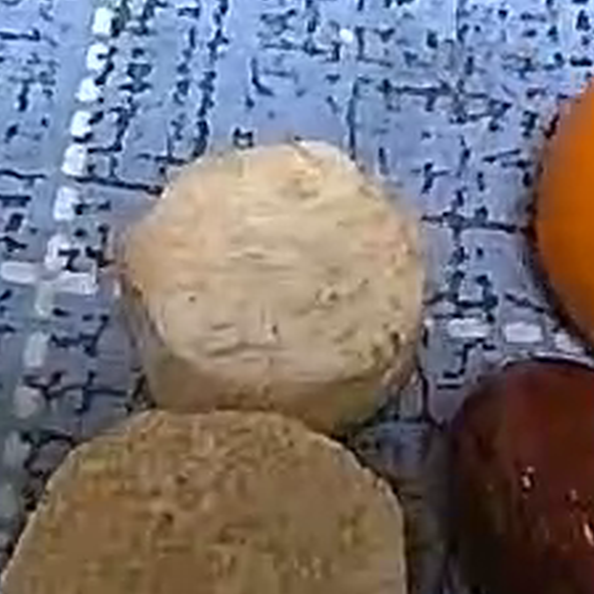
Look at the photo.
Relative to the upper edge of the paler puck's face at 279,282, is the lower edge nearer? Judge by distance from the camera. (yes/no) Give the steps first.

Normal (right, down, forward): x=0.11, y=-0.52, z=-0.84
Result: yes

